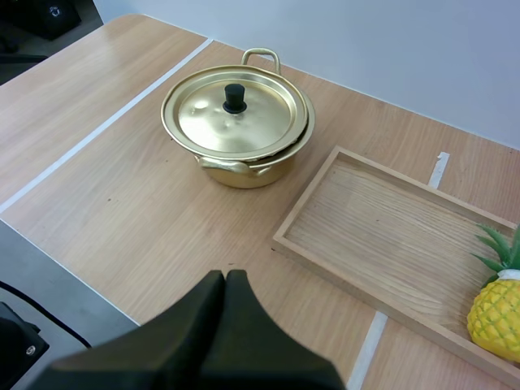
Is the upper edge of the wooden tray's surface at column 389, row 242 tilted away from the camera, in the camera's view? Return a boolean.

true

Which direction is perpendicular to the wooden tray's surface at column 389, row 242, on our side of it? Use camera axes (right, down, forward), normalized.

[-0.01, -0.56, -0.83]

